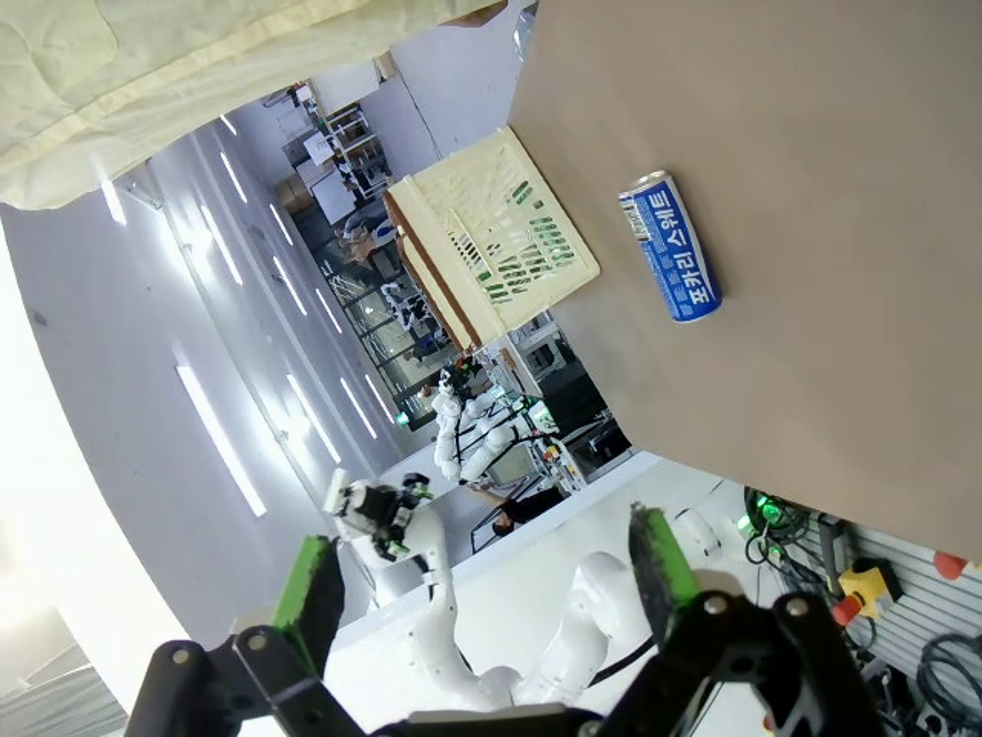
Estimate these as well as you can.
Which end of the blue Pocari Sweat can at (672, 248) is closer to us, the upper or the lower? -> upper
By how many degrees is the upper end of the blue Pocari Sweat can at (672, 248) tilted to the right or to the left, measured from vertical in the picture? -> 24° left
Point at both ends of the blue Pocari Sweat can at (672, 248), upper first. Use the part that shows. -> (639, 179) and (702, 317)
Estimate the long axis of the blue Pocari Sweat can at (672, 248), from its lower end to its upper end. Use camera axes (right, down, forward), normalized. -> [-0.49, -0.82, -0.30]
